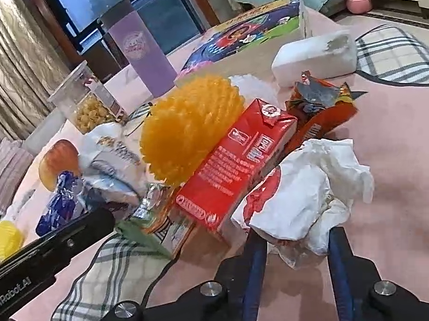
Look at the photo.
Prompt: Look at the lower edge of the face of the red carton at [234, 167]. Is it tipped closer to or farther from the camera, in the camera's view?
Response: closer

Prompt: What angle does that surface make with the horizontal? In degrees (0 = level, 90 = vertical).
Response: 27 degrees

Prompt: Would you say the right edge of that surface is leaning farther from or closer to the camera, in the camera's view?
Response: closer

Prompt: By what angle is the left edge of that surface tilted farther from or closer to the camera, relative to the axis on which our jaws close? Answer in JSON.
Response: {"direction": "farther", "degrees": 5}

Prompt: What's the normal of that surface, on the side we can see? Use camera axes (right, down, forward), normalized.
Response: x=-0.34, y=-0.40, z=-0.85

